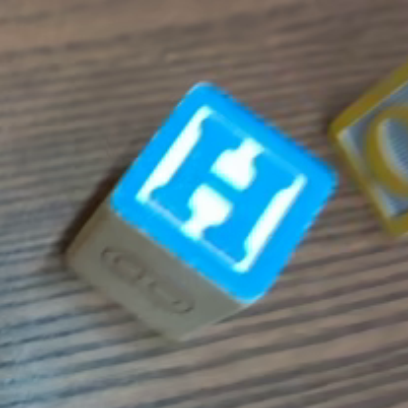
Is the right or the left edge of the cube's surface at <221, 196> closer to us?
The left edge
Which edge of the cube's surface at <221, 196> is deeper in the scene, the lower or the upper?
The upper edge
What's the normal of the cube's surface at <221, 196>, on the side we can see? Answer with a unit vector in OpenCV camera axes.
[0.37, -0.39, -0.84]
